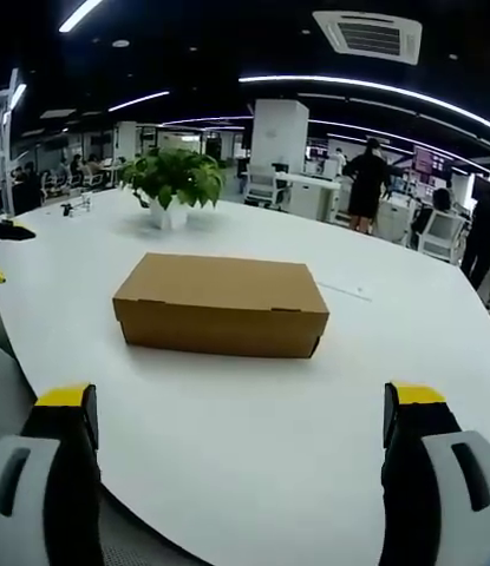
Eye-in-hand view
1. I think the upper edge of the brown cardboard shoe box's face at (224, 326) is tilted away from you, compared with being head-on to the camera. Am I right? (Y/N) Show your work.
Normal (right, down, forward): (0.00, 0.51, -0.86)
Result: N
